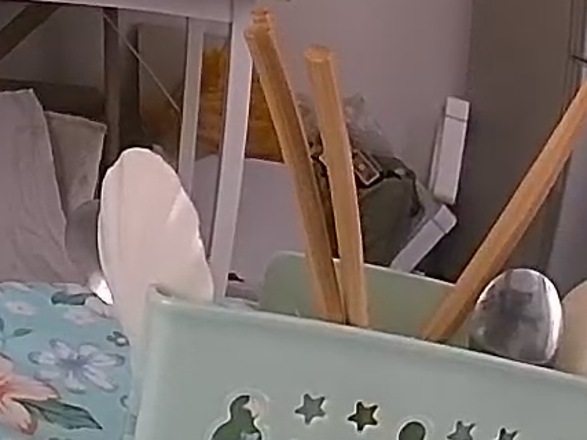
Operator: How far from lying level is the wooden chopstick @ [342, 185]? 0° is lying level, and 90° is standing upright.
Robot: 61°
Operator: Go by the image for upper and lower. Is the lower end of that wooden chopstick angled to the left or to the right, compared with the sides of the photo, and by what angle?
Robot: 8° to the right
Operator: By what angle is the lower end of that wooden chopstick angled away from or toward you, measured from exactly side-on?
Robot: 38° away from me
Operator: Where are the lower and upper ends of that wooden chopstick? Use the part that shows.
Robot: [356, 326] and [317, 46]
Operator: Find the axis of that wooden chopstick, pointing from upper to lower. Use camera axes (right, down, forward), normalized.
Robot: [0.11, 0.77, 0.63]
